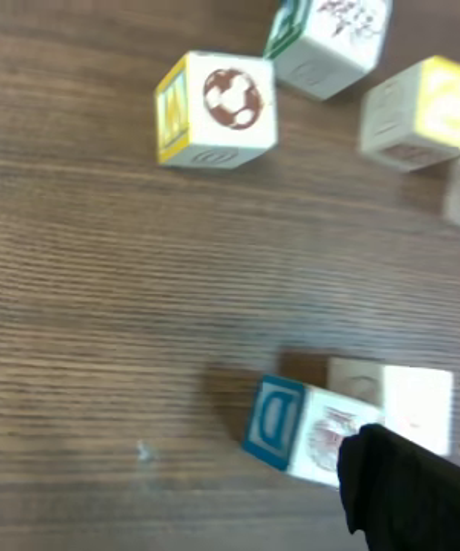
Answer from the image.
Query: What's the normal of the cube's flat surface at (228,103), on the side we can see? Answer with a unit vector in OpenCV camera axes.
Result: [0.46, -0.01, -0.89]
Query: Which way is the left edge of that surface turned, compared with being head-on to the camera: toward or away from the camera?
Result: toward
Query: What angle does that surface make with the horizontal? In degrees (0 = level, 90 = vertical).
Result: 3°
